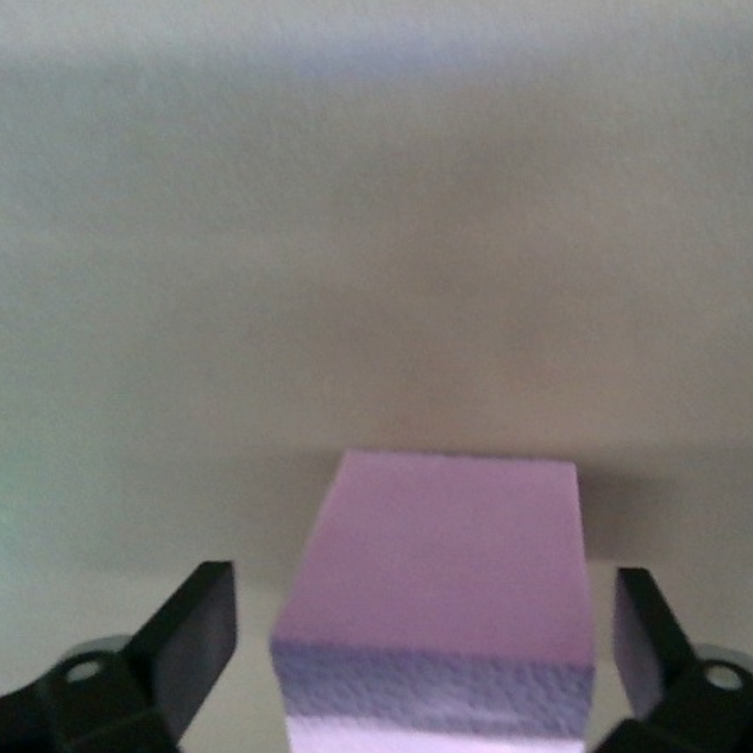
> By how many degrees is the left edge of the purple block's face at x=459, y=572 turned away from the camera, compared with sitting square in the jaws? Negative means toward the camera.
-3
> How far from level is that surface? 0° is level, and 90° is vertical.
89 degrees
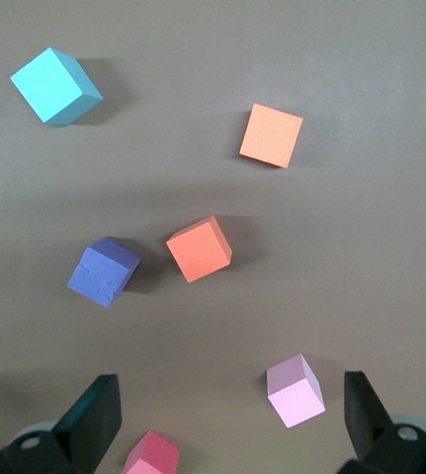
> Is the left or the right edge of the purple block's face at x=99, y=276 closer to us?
right
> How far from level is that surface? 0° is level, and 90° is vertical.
2 degrees
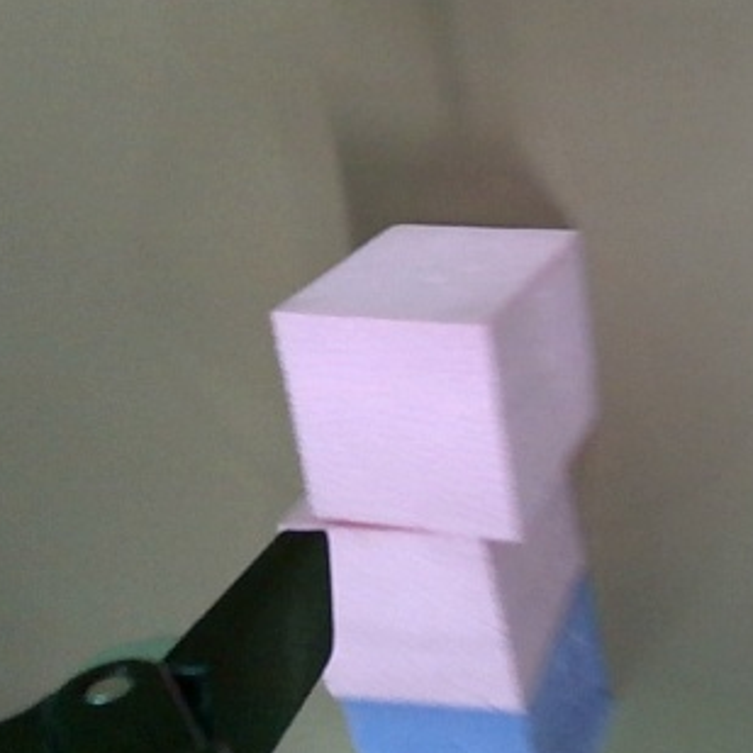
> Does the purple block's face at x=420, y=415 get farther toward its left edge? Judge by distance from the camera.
yes
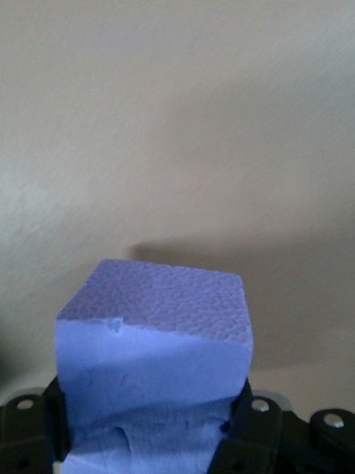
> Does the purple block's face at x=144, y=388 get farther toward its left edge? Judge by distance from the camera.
yes
